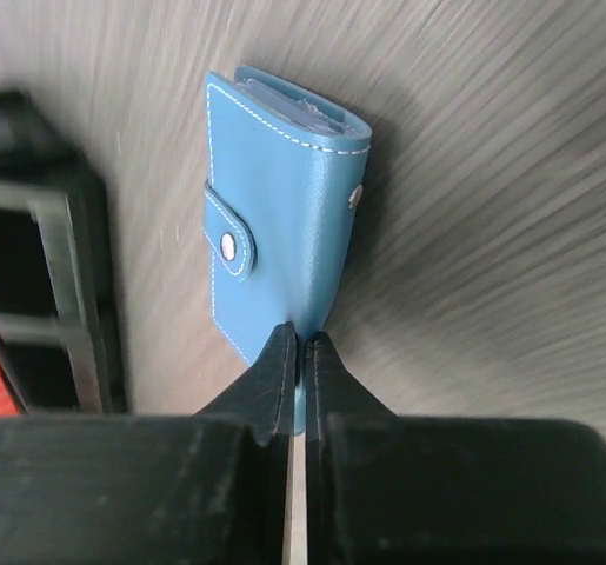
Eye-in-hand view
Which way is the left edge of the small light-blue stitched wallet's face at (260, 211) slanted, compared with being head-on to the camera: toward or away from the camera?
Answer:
away from the camera
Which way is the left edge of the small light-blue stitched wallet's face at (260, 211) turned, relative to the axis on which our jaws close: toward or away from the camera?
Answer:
away from the camera
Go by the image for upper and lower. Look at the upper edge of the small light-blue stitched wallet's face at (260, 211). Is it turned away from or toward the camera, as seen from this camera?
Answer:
toward the camera
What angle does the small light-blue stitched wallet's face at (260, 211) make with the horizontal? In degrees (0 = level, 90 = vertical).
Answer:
8 deg
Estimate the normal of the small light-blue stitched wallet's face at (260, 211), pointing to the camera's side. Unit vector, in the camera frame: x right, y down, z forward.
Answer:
(-0.82, 0.29, -0.50)
